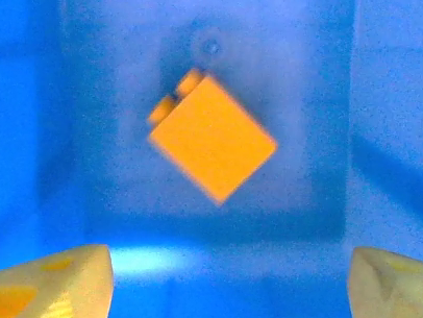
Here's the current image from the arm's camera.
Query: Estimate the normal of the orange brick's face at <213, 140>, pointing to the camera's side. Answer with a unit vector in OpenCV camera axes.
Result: x=0.07, y=0.28, z=-0.96
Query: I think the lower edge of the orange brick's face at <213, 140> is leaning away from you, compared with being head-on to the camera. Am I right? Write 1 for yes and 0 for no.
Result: 1
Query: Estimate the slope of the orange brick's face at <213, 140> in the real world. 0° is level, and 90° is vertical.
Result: 2°
